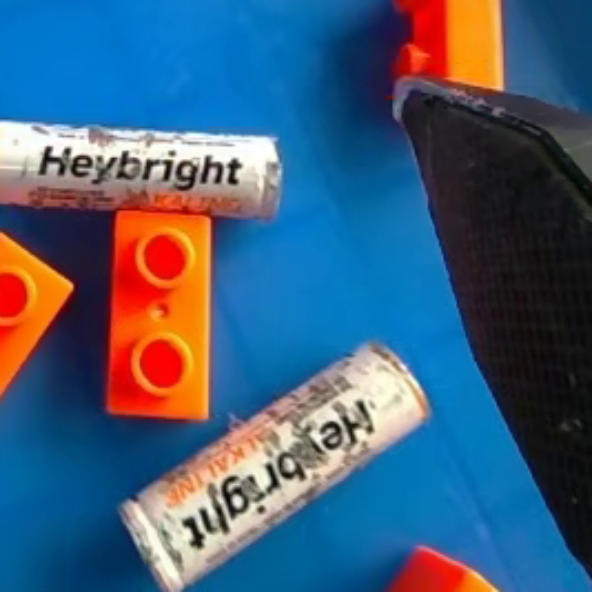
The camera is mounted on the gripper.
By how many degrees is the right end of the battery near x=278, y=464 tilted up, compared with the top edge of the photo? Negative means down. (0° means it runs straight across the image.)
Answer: 34
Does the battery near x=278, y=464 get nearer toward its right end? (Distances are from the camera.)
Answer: No
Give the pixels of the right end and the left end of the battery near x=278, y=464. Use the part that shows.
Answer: x=411, y=374 and x=142, y=554
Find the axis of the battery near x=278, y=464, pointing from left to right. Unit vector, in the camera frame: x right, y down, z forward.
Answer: (0.81, -0.52, 0.28)
